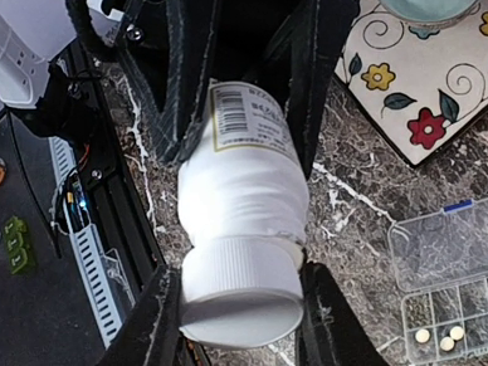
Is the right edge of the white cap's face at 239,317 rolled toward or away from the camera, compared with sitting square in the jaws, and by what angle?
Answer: Away by 4 degrees
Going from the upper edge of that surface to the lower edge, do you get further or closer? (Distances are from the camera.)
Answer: Further
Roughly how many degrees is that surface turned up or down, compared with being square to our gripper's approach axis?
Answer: Down by 3 degrees
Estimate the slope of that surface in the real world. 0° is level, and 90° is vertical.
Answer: 66 degrees
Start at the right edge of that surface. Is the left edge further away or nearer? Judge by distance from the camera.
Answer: Nearer
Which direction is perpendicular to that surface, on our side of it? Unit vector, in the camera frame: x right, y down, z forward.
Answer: x=0.08, y=0.69, z=-0.72
